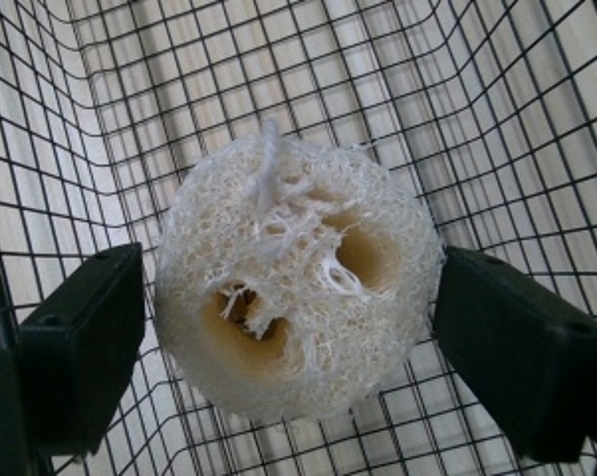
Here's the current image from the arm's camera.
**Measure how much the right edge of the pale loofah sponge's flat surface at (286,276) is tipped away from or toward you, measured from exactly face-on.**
7° away from me

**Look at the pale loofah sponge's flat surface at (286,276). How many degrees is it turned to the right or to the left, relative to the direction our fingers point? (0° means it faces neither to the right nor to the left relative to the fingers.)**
1° to the right

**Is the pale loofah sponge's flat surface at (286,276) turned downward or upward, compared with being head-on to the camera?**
downward

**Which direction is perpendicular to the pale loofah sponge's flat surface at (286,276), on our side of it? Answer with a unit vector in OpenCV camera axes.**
(0.14, 0.21, -0.97)

